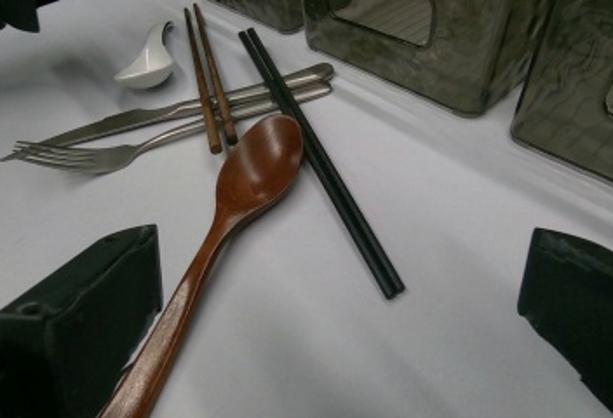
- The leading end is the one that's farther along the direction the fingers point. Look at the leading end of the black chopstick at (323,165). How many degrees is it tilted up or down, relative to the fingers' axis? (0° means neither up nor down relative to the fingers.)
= 32 degrees up.
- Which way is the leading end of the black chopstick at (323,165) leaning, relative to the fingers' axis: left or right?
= Left.
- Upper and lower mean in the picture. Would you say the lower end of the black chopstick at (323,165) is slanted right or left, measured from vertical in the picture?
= Right.
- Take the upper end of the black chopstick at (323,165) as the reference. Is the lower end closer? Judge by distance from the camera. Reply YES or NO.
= YES
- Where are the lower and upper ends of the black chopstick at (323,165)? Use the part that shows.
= (397,295) and (245,29)
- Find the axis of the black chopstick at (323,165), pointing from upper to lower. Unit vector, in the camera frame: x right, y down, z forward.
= [0.34, 0.72, -0.60]
